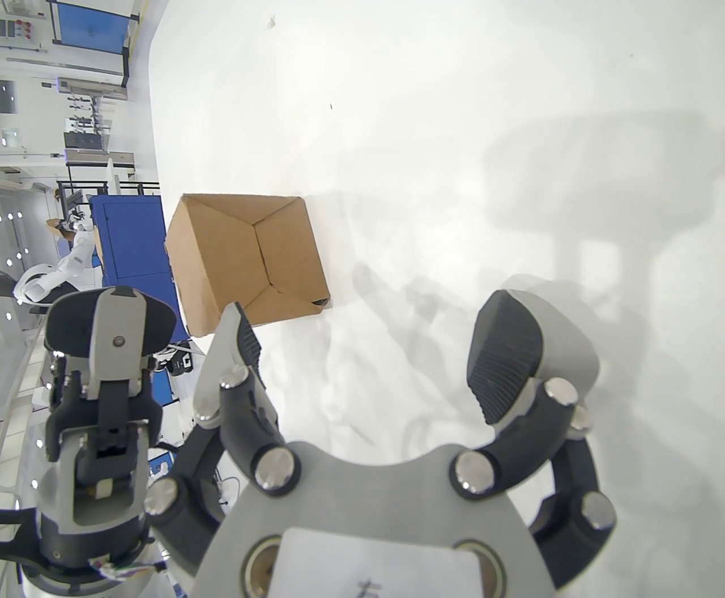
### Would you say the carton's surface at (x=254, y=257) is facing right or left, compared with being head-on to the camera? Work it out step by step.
Normal (right, down, forward): x=0.62, y=-0.03, z=-0.78
Result: Right.

